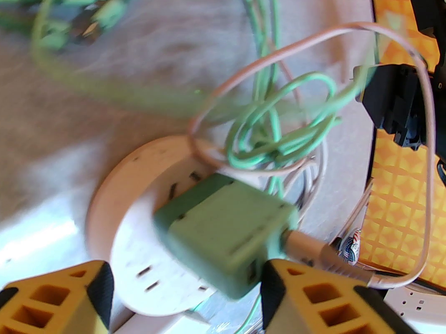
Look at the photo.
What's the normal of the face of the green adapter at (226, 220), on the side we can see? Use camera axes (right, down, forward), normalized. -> [-0.13, -0.81, -0.57]
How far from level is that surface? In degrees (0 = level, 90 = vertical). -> 87°
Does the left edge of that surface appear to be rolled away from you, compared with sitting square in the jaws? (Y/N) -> Y
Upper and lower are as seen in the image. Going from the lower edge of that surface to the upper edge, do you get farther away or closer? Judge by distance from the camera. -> farther away
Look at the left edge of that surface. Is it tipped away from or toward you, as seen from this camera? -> away
